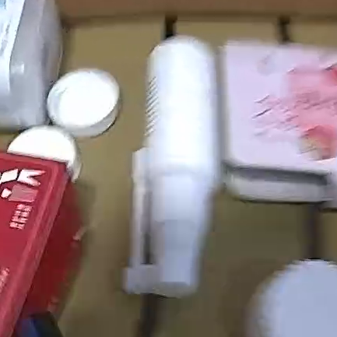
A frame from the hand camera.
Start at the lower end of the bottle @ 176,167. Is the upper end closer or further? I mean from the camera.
Further.

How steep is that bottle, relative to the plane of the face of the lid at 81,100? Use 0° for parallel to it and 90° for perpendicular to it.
2 degrees.

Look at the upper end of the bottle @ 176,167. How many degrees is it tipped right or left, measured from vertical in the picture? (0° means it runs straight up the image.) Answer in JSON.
{"direction": "right", "degrees": 5}

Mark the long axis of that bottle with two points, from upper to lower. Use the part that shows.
182,36 and 158,297

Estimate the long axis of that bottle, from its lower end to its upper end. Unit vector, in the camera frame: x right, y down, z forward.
[0.10, -0.89, 0.45]

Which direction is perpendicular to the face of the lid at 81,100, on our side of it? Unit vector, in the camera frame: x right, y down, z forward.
[0.05, -0.48, -0.88]

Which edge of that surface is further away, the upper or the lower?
Upper.

